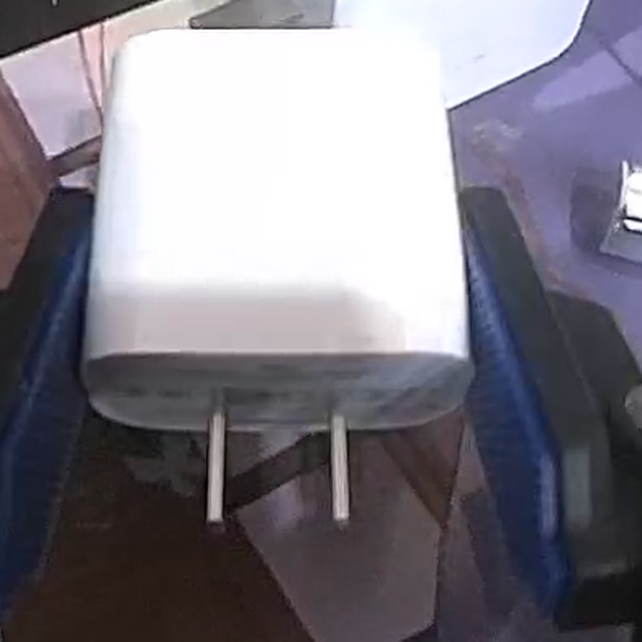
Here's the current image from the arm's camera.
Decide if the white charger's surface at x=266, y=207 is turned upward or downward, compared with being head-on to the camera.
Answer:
Up.
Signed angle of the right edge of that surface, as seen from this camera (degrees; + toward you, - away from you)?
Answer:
0
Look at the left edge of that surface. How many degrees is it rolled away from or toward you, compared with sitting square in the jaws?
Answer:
1° away.
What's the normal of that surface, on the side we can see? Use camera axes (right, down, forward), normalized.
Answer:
x=0.04, y=-0.36, z=-0.93
